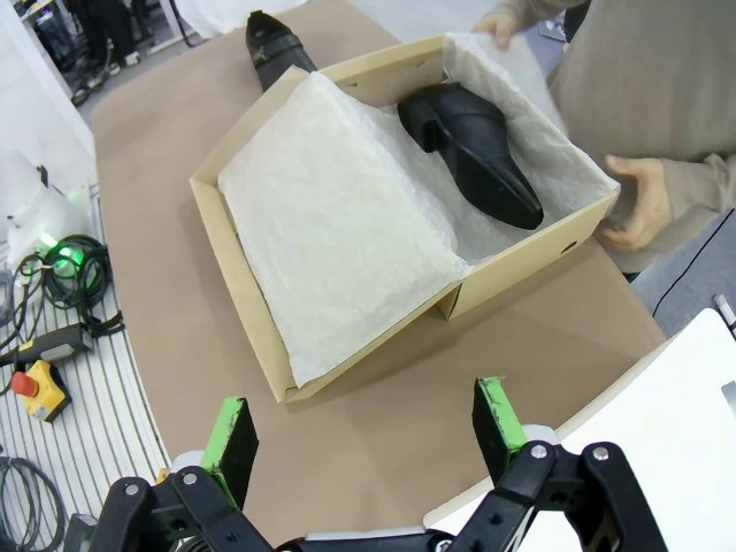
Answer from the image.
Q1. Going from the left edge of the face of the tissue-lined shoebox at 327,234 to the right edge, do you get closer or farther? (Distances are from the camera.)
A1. Closer

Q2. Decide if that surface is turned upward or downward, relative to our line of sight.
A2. Upward

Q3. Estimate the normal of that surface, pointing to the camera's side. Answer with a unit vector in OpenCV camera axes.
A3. (-0.55, -0.08, -0.83)

